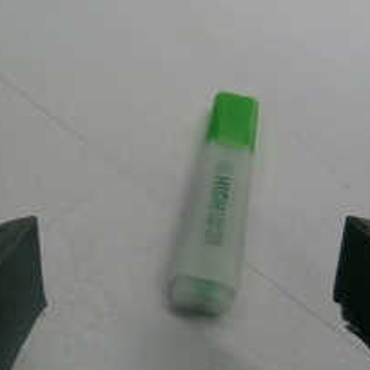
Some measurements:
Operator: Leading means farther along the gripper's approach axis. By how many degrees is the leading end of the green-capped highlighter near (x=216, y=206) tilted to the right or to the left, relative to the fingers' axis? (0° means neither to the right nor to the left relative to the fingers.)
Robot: Right by 17°
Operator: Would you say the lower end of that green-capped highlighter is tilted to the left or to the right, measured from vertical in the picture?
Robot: Left
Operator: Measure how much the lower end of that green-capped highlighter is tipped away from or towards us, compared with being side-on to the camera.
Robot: Towards by 43°
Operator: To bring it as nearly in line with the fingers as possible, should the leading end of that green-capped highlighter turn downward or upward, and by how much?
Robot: Turn it down by 35°
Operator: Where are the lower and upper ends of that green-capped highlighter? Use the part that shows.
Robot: (x=196, y=314) and (x=237, y=94)
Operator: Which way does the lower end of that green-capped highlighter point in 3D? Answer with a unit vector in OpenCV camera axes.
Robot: [-0.19, 0.72, -0.67]
